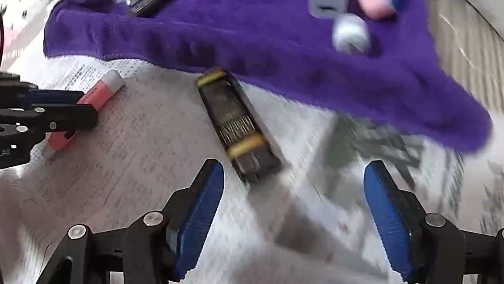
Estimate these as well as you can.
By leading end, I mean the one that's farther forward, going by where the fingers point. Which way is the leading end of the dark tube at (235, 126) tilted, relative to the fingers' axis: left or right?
Left.
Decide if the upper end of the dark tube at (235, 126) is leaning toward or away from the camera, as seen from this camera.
Away from the camera.
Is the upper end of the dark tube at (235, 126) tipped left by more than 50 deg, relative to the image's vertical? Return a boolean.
False
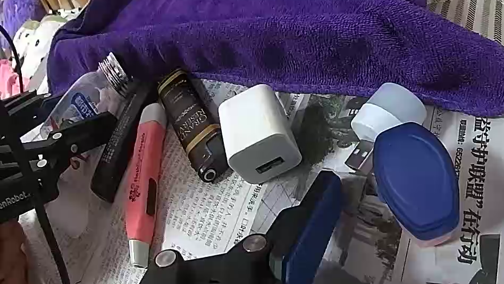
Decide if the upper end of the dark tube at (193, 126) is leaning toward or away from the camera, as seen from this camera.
Away from the camera.
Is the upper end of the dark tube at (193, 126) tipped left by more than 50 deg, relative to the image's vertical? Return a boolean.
False
